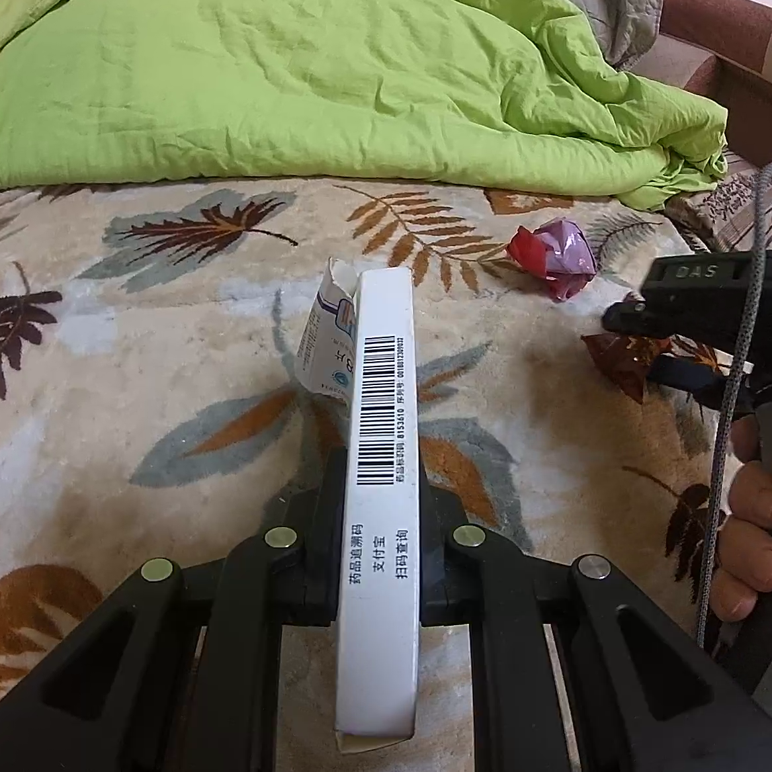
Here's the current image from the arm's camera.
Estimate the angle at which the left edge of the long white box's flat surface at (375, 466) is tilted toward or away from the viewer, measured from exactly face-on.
away by 3 deg
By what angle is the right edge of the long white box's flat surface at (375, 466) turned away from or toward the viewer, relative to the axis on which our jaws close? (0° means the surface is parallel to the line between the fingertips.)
toward by 3 deg
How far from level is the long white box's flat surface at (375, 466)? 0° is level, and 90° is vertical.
14 deg
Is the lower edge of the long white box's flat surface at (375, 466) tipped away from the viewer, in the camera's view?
nope
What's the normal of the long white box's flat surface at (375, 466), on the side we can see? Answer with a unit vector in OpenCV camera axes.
(-0.02, -0.52, -0.85)
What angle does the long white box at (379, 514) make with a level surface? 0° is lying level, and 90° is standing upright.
8 deg
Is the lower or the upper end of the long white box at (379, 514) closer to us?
lower
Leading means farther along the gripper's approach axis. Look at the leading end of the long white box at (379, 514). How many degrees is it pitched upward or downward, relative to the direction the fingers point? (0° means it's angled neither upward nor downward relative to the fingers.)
up by 38 deg
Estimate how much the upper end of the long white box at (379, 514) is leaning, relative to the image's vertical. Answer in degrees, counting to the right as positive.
1
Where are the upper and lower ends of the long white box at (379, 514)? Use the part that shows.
(382, 267) and (375, 753)
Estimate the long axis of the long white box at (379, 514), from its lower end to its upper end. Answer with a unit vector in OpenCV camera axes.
(0.00, -0.85, 0.53)
